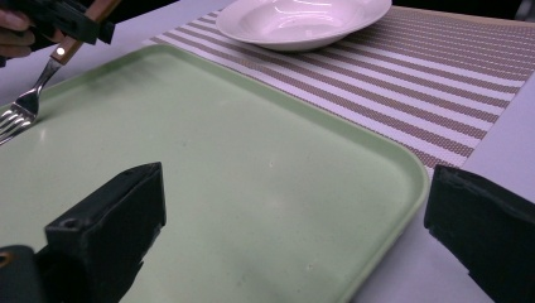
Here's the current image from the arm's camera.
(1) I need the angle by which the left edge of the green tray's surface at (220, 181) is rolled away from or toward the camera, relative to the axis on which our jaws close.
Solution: Away by 9 degrees.
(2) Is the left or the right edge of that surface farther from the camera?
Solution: Left.
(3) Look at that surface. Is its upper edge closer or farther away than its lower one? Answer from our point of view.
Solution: Farther away.
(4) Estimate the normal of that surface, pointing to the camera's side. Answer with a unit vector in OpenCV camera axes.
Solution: [-0.14, -0.71, -0.69]
